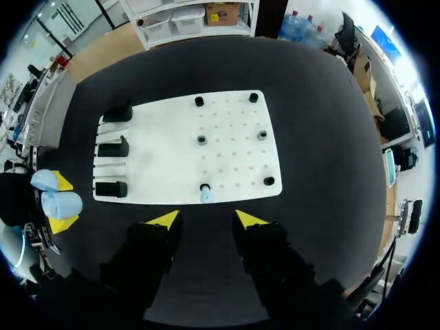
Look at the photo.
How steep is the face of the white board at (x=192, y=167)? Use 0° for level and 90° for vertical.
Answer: 1 degree
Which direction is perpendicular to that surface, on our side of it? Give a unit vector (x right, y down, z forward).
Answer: [0.00, -0.14, -0.99]
